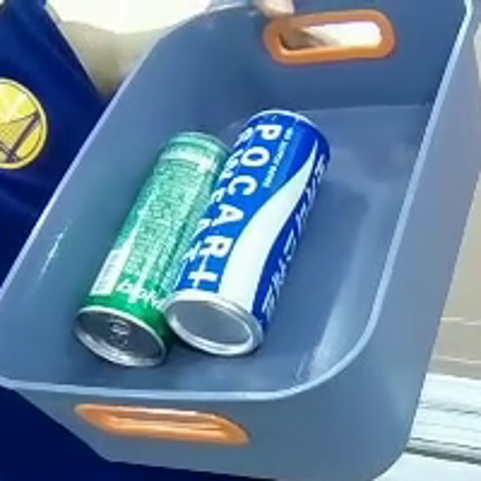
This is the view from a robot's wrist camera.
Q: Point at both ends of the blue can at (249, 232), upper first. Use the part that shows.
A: (296, 114) and (204, 351)
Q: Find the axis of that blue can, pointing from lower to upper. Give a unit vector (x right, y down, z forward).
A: (0.30, -0.80, 0.51)
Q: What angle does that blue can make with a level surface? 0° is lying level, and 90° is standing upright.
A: 3°.
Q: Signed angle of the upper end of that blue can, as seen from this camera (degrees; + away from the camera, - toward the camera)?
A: 32
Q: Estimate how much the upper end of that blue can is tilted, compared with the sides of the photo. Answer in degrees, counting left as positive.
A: -21
